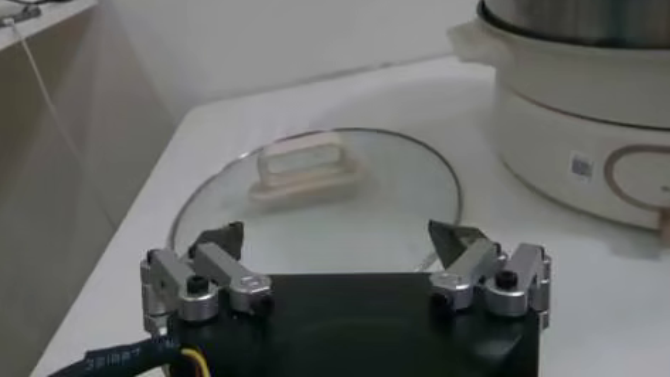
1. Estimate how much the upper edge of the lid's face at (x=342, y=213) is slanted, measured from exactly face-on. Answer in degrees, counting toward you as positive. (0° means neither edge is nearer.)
-51
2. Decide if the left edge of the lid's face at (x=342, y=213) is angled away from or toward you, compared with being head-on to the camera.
away from me
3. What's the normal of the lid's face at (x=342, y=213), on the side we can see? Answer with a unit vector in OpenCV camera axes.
(-0.18, -0.80, -0.57)
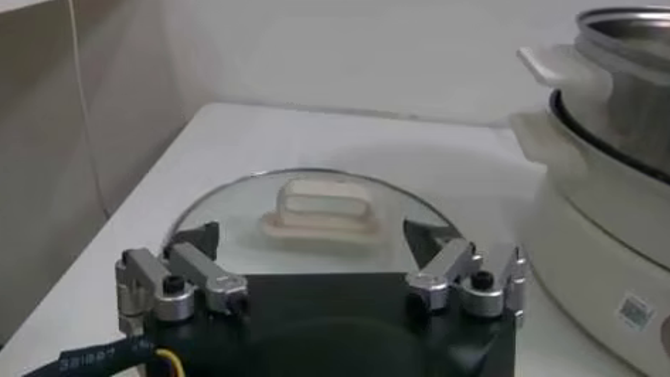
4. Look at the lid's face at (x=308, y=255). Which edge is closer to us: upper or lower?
the lower edge
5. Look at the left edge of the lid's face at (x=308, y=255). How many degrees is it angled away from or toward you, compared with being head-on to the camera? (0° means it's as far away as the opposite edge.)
5° toward me
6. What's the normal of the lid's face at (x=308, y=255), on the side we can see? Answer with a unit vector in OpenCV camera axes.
(0.08, -0.84, -0.54)
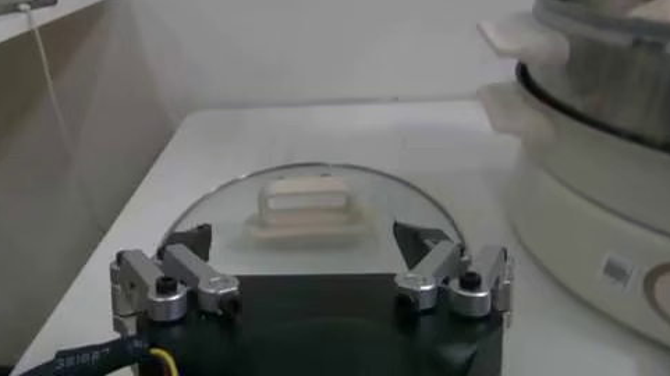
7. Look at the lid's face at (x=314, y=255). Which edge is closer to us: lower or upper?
the lower edge
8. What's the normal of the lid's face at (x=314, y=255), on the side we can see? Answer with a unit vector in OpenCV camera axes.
(-0.03, -0.83, -0.56)
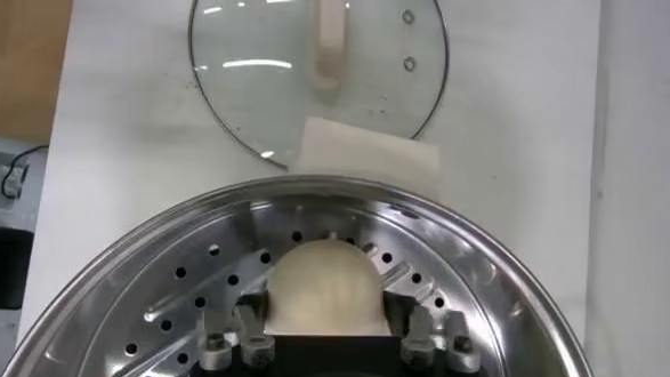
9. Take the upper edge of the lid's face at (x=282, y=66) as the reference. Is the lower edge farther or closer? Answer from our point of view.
closer
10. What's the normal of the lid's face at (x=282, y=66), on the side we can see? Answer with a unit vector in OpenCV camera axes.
(0.17, -0.13, -0.98)
